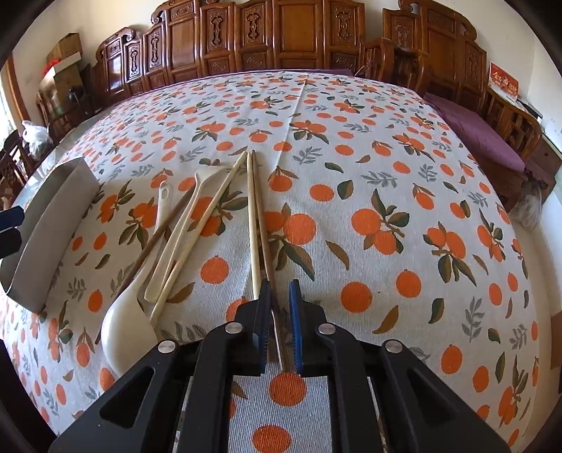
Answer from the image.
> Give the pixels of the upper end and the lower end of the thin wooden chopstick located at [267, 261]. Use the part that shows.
[252, 150] and [286, 371]
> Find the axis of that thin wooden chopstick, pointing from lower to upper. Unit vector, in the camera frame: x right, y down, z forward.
[-0.16, -0.79, 0.59]
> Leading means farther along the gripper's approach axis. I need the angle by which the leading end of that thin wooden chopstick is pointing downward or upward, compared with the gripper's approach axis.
Upward by 40 degrees.
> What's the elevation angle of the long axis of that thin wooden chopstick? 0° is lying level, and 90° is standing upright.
1 degree.
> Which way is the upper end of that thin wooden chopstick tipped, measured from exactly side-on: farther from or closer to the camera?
Farther from the camera.
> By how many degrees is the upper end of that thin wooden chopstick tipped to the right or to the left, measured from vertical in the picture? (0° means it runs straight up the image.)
To the left by 9 degrees.
